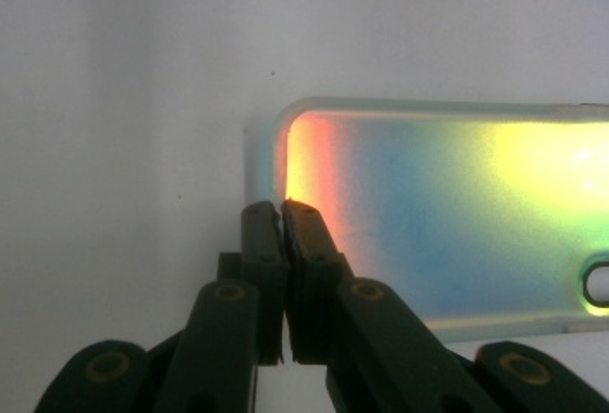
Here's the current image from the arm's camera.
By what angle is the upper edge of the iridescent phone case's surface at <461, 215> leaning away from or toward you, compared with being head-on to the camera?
4 degrees toward
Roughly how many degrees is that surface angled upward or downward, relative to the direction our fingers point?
16 degrees up
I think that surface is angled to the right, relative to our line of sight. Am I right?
yep
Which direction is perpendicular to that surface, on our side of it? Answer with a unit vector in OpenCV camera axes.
x=0.27, y=0.03, z=-0.96
